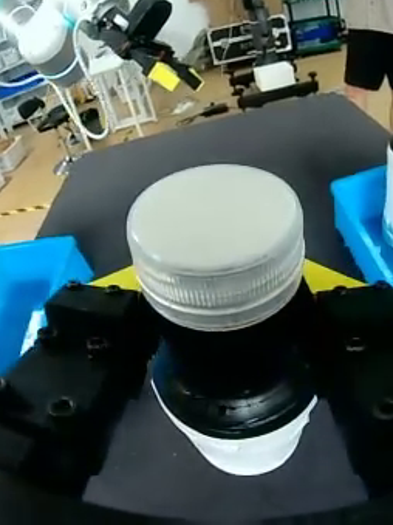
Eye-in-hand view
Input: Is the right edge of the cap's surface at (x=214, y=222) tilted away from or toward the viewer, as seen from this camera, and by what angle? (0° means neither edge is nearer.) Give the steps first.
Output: Normal (right, down, forward): (-0.13, -0.59, -0.80)
Result: toward by 7°
